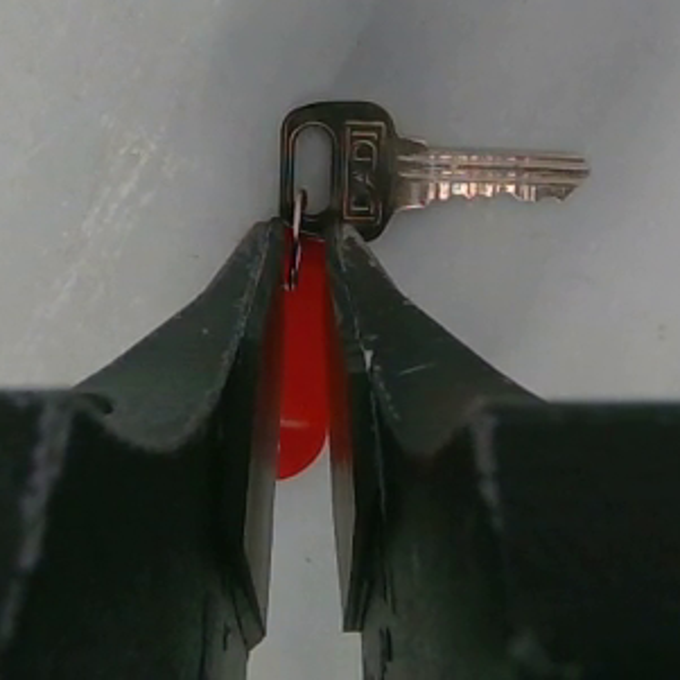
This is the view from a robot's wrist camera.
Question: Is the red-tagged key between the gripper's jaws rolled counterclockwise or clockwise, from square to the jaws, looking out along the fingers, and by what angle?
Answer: 3° CW

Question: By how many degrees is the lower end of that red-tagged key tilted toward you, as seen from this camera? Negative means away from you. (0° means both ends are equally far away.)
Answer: -24

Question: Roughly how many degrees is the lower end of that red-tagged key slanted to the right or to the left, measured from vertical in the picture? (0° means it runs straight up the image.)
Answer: 2° left

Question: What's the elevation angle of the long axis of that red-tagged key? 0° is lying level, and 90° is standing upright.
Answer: 0°

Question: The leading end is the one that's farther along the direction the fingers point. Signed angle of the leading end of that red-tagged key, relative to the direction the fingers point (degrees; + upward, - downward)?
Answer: 49

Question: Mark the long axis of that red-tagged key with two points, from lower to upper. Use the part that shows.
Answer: (300, 479) and (309, 238)

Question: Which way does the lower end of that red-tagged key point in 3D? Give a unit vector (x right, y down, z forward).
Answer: (-0.04, 0.92, 0.38)

